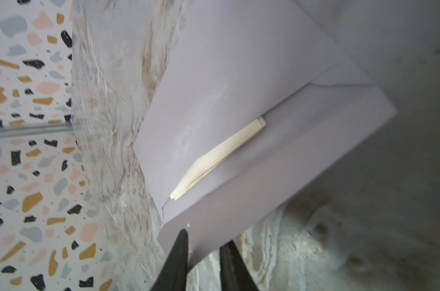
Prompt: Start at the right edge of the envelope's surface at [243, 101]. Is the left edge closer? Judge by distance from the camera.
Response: no

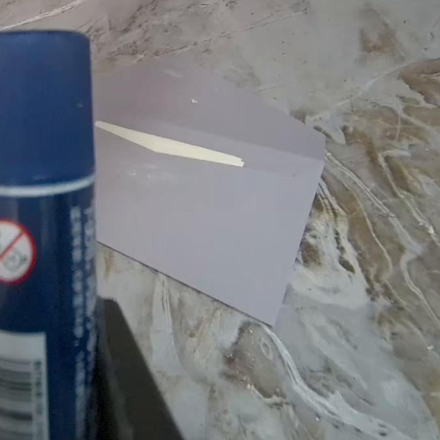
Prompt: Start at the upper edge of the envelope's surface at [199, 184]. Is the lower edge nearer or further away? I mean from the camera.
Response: nearer

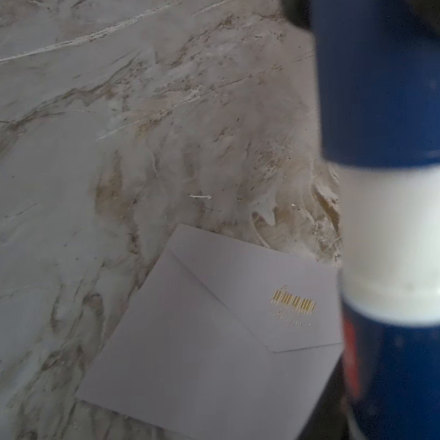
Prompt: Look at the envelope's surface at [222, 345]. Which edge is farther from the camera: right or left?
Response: left

